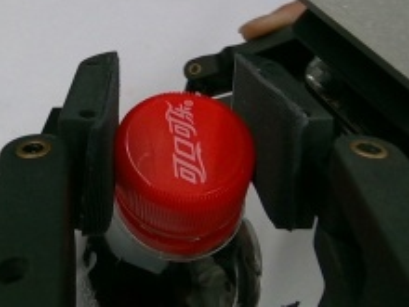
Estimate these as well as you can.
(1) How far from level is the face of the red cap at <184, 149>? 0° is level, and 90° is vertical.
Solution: 6 deg
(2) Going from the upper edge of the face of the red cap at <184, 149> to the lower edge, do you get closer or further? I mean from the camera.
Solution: closer
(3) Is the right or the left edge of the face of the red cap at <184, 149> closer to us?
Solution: left
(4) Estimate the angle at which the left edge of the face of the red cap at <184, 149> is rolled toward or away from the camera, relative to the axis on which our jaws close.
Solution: toward by 3 deg
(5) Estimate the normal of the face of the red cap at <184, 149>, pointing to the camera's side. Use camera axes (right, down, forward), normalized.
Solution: (0.16, -0.56, -0.81)
